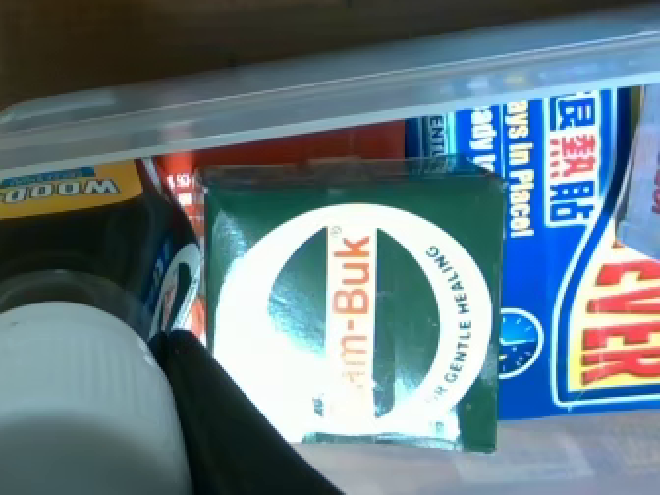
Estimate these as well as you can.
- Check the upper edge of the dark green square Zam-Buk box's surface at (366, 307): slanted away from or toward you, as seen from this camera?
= toward
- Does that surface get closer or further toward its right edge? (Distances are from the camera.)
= further
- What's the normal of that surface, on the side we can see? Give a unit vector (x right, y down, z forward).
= x=0.36, y=0.31, z=-0.88
